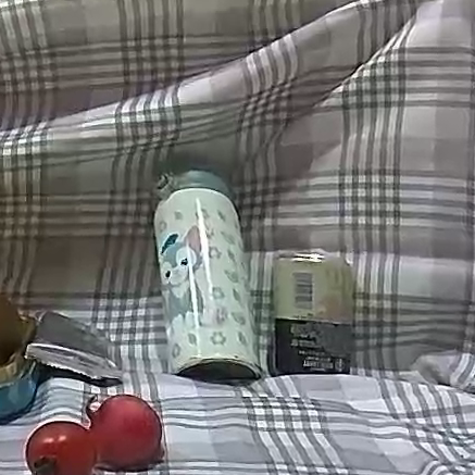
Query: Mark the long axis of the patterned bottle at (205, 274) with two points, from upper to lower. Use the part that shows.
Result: (197, 169) and (210, 379)
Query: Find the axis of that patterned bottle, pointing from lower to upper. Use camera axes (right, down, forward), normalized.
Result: [-0.05, -0.80, 0.59]
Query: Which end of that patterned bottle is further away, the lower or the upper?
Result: Upper
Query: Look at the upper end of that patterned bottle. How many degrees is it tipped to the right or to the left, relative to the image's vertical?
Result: 4 degrees left
